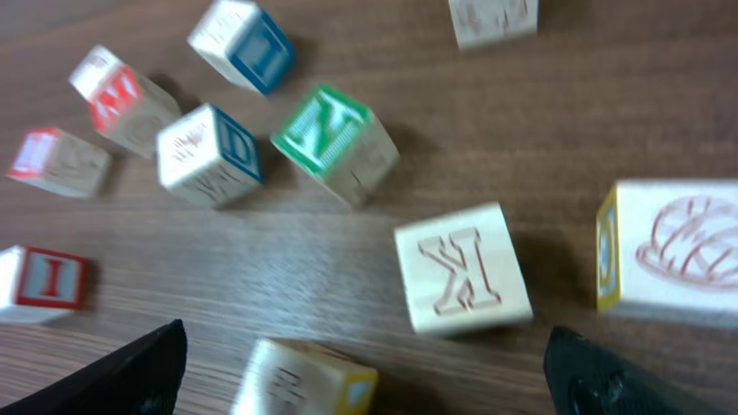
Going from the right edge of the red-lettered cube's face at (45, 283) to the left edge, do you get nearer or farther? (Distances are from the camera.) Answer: Nearer
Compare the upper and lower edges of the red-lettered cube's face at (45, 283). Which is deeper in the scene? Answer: Upper
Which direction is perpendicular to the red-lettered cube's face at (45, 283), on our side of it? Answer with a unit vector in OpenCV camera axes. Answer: (0.90, -0.30, -0.30)
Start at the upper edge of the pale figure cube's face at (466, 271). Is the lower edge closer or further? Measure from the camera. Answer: Closer
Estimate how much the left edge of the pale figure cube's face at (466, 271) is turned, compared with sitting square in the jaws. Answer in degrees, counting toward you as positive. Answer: -22
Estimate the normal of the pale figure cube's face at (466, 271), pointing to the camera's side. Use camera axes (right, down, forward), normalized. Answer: (-0.37, -0.30, -0.88)
